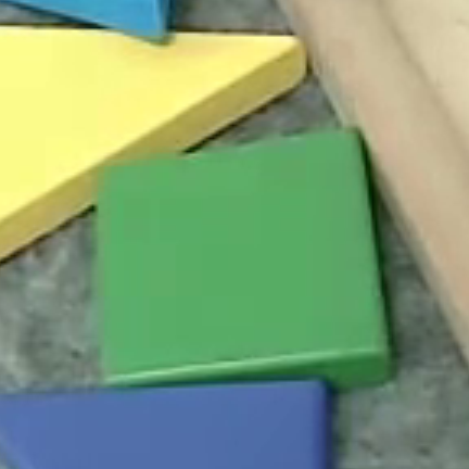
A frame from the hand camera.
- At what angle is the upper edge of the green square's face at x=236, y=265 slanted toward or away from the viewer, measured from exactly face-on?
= 32° away
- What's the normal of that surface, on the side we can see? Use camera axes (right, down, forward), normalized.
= [-0.12, -0.54, -0.83]
